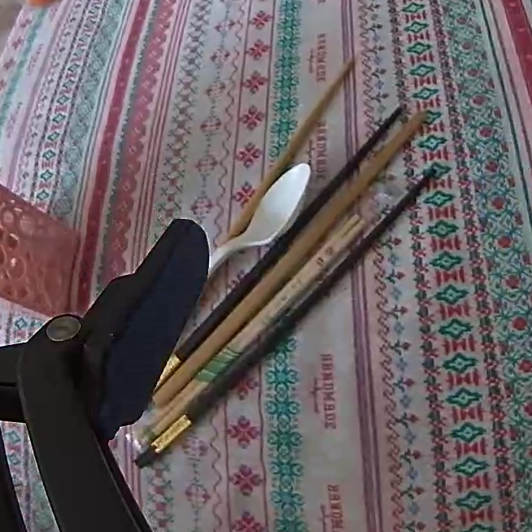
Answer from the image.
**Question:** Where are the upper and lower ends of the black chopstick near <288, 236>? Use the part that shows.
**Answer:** <402, 107> and <174, 362>

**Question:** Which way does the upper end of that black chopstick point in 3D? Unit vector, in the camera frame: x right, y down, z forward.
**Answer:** [0.66, -0.75, -0.07]

